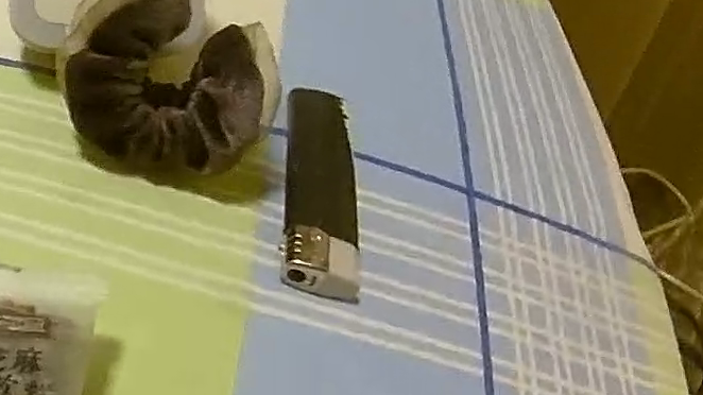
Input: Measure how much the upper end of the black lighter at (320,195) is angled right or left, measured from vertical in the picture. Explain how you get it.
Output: Ends: upper (314,87); lower (322,303)
Result: Left by 2°
